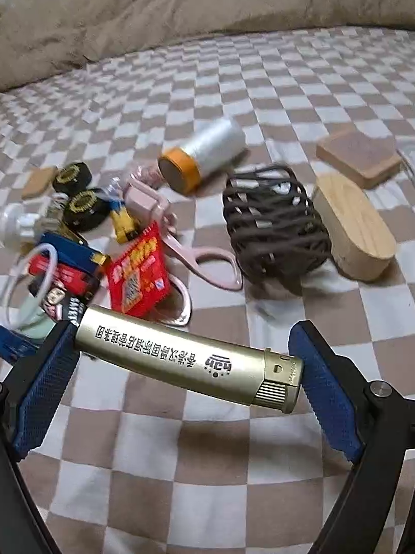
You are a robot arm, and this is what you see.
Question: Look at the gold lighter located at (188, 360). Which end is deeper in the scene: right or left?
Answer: Left.

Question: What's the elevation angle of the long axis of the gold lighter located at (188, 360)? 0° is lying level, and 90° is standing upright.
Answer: 8 deg.

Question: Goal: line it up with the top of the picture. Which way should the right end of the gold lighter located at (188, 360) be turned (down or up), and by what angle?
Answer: Turn it up by 16 deg.

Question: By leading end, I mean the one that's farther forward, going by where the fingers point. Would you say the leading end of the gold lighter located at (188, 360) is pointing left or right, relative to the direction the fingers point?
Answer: Left.

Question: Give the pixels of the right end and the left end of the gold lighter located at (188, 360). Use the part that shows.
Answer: (299, 388) and (79, 323)

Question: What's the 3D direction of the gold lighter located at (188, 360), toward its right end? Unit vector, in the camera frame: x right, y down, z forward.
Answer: x=0.96, y=0.23, z=-0.19

